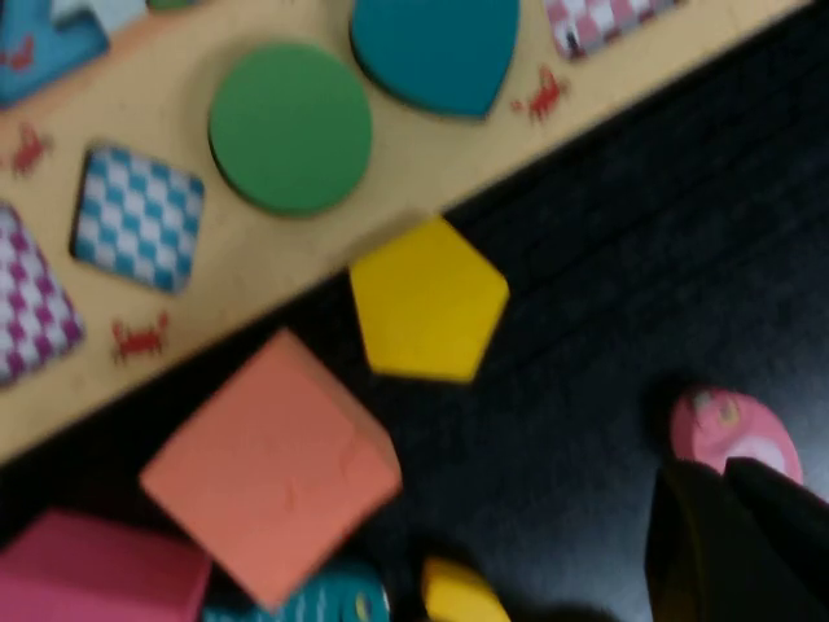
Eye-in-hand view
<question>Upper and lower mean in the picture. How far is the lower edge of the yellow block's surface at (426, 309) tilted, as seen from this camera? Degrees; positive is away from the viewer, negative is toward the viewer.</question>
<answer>-3</answer>
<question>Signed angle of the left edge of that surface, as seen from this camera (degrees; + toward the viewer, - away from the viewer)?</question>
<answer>3</answer>
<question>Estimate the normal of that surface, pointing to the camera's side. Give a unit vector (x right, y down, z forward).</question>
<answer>[0.03, -0.05, -1.00]</answer>
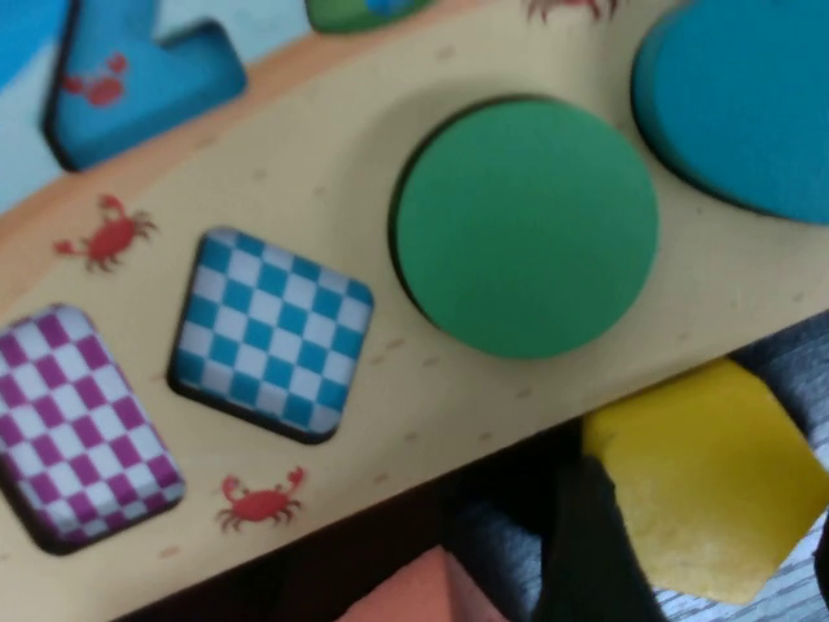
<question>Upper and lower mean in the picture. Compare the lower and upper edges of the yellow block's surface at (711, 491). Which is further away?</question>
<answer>The lower edge.</answer>
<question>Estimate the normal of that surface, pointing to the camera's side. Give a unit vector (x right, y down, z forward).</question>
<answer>[-0.01, 0.13, -0.99]</answer>
